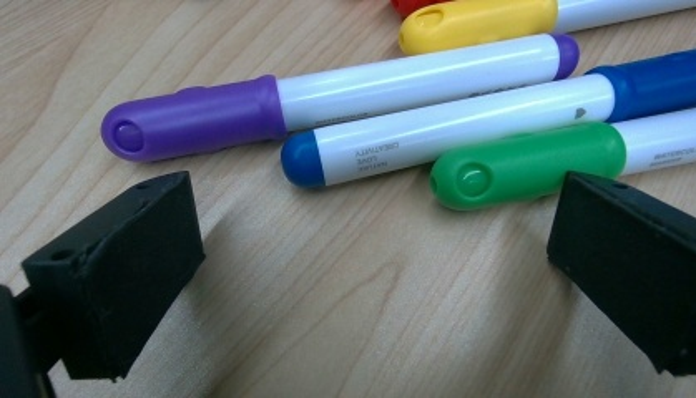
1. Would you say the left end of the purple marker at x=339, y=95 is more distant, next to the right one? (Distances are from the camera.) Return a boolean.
false
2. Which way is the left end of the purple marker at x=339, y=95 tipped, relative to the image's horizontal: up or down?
down
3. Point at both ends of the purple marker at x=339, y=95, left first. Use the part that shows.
x=104, y=141 and x=578, y=50
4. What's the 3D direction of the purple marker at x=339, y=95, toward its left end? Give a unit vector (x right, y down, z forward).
x=-0.97, y=0.21, z=-0.08
